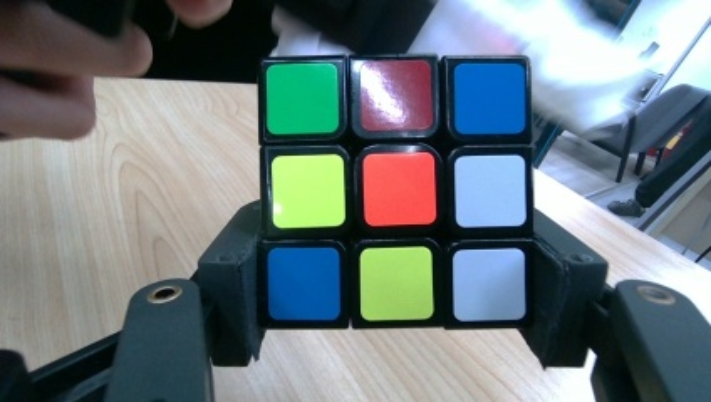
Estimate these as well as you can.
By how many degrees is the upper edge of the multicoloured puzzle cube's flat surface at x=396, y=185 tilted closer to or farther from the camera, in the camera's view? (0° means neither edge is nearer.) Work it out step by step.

Normal (right, down, forward): x=0.00, y=0.04, z=-1.00
Result: 0°.

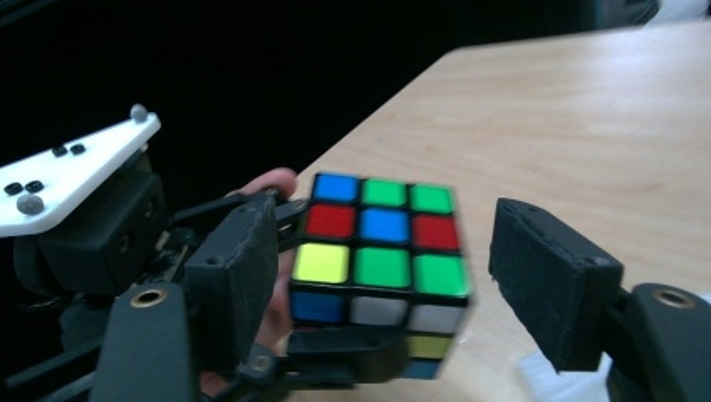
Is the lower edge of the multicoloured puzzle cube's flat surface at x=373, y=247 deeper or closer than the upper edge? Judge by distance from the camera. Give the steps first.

Normal (right, down, forward): x=0.06, y=-0.72, z=-0.69
Result: Closer.

